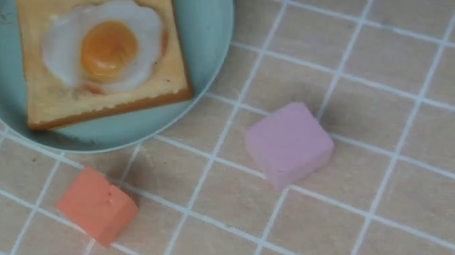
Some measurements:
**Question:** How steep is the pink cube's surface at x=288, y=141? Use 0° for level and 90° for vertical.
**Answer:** 1 deg

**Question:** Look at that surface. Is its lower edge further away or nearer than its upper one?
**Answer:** nearer

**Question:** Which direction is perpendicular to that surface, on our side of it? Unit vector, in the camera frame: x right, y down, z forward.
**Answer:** x=-0.03, y=-0.35, z=-0.94

